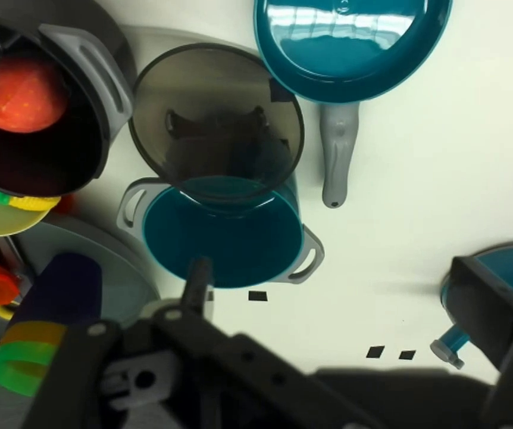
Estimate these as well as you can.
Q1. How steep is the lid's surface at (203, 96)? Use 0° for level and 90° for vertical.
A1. 2°.

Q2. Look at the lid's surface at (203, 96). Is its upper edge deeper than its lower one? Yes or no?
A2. No.

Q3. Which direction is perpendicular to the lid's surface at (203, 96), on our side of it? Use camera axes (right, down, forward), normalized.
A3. x=-0.01, y=0.65, z=-0.76

